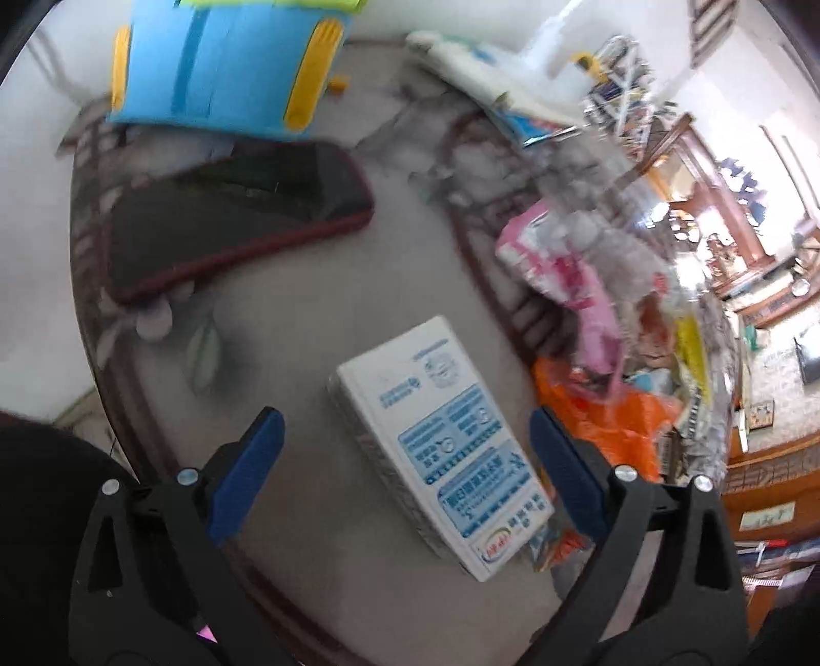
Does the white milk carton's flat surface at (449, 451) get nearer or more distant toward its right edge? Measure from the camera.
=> More distant.
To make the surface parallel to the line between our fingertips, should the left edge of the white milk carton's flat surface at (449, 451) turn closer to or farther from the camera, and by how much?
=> Turn it farther from the camera by 20°.
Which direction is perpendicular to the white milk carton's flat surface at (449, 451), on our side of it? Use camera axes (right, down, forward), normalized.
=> [0.36, -0.33, -0.87]
